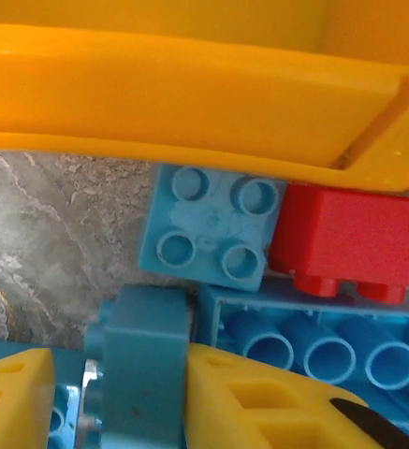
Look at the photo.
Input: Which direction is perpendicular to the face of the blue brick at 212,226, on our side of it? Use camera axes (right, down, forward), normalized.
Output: (0.14, 0.23, -0.96)
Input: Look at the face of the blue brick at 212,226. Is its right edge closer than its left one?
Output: No
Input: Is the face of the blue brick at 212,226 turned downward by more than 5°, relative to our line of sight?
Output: Yes
